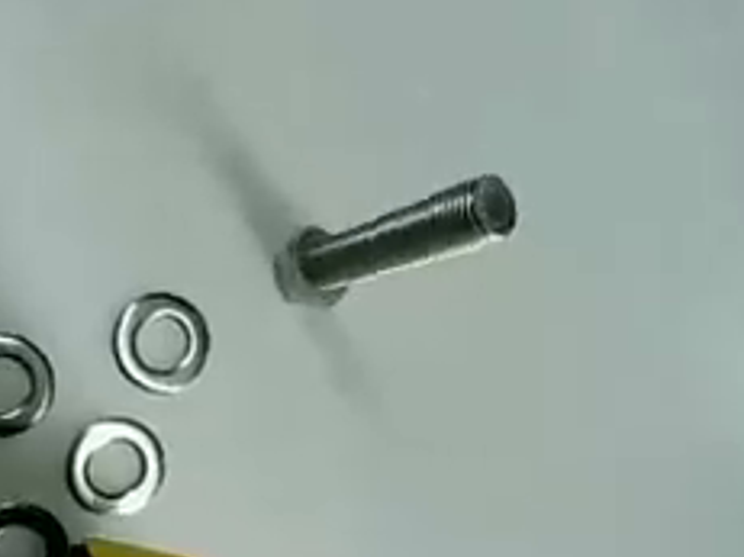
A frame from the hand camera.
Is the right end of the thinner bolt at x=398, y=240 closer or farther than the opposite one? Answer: Closer.
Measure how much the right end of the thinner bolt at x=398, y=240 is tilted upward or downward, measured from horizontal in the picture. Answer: 18° up.
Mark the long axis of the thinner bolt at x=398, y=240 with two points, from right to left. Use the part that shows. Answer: x=514, y=200 and x=279, y=278
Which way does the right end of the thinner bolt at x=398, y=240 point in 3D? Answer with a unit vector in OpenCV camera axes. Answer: (0.54, -0.12, -0.83)
